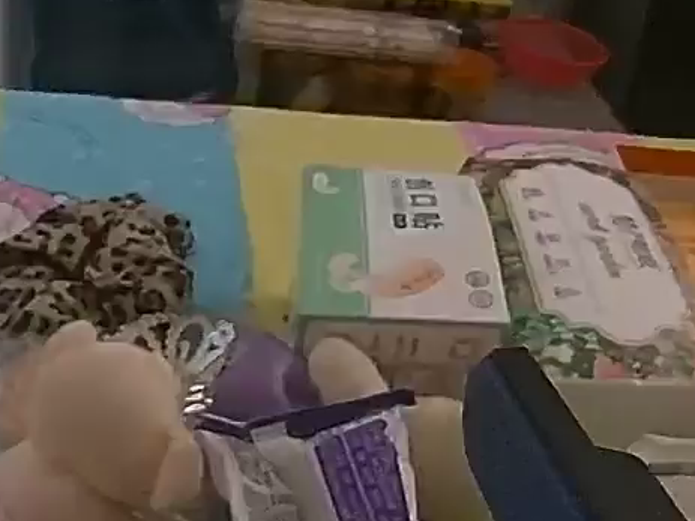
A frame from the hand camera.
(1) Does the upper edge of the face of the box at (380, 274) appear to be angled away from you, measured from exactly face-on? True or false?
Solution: true
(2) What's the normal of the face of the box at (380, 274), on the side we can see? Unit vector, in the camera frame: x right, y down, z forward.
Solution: (0.06, -0.79, -0.61)
